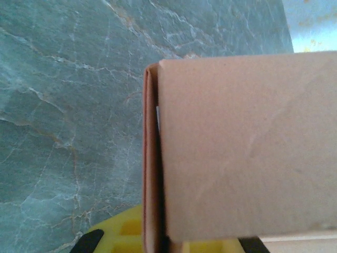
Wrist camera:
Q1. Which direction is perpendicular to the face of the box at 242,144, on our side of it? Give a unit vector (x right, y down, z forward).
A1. x=0.03, y=-0.21, z=-0.98

